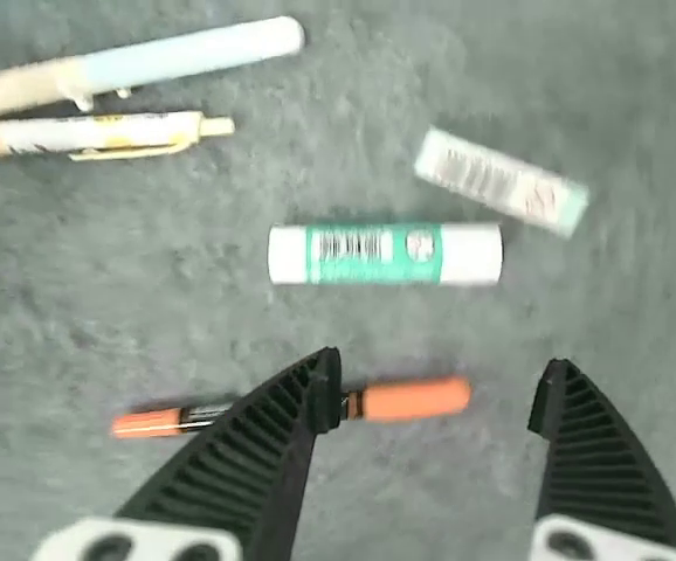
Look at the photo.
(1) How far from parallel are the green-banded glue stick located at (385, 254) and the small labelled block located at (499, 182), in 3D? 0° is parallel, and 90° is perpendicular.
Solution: 20 deg
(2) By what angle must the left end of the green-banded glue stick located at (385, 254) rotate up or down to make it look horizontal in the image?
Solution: 0 deg
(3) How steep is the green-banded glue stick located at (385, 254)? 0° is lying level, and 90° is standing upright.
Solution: 1 deg
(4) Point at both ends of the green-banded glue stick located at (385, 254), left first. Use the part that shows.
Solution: (268, 254) and (501, 254)
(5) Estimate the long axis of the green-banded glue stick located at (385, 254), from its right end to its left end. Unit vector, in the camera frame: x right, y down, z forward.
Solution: [-1.00, 0.00, 0.03]
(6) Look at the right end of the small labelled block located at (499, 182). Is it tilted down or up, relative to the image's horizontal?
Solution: Down
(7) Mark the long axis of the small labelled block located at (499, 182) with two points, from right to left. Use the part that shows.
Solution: (583, 214) and (418, 151)
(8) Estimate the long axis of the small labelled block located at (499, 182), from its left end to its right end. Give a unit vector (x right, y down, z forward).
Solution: [0.95, 0.32, 0.04]
